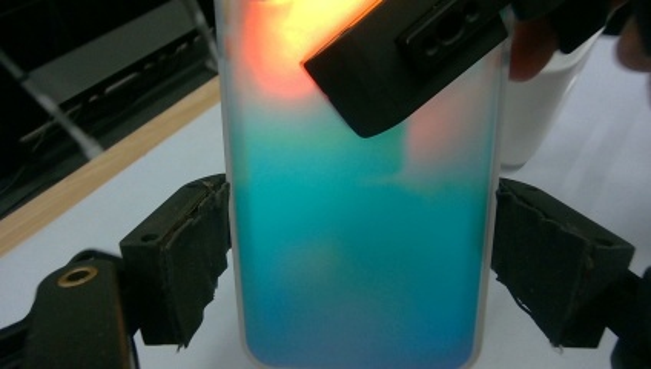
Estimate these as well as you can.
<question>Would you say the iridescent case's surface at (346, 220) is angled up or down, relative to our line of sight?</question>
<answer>down</answer>
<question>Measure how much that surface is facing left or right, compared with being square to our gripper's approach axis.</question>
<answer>left by 2°</answer>
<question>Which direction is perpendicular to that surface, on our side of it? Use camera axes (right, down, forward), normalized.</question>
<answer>[-0.04, 0.19, -0.98]</answer>
